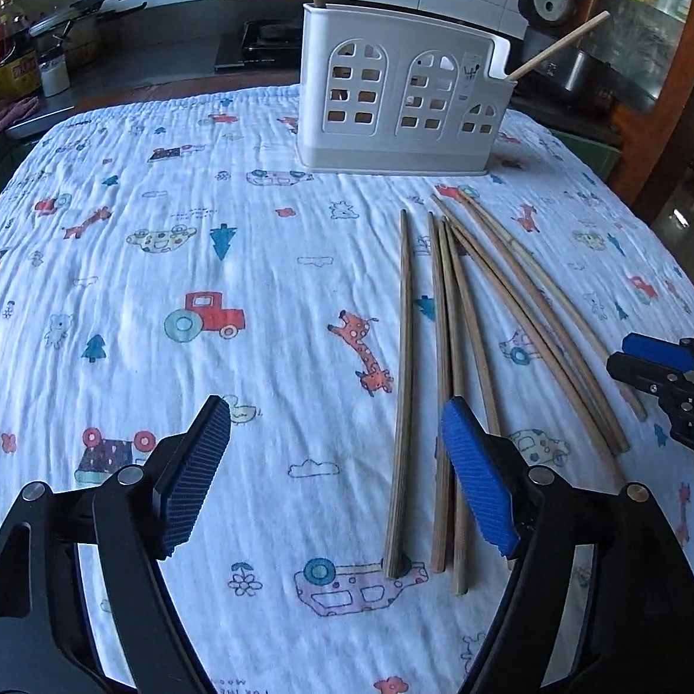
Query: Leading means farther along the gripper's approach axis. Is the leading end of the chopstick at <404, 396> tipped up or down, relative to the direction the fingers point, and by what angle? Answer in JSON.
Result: {"direction": "up", "degrees": 36}
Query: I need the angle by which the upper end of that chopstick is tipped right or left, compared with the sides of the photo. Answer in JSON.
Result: {"direction": "right", "degrees": 2}
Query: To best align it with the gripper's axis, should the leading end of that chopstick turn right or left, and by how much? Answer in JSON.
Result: {"turn": "left", "degrees": 9}
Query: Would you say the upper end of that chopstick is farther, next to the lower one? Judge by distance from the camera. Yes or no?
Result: Yes.
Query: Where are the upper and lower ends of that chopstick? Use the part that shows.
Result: <405, 209> and <390, 579>
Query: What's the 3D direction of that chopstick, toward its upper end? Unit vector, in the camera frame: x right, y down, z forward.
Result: (0.11, -0.84, 0.54)
